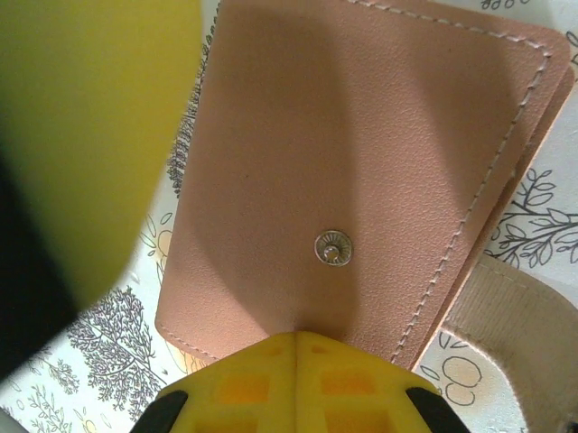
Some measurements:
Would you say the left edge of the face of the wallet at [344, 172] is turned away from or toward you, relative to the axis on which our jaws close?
Away.

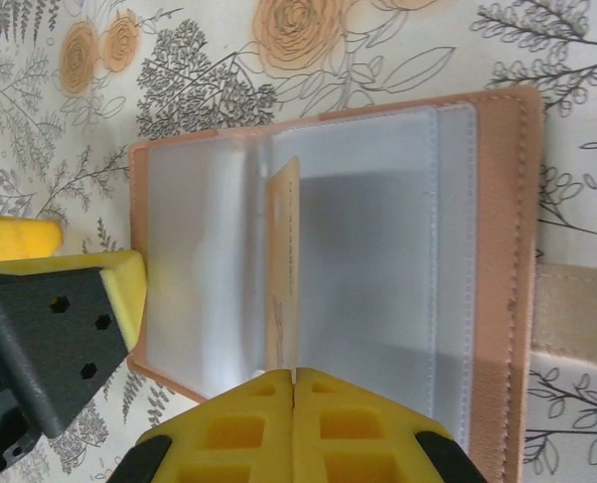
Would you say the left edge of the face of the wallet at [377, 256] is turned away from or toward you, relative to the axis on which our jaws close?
Away.

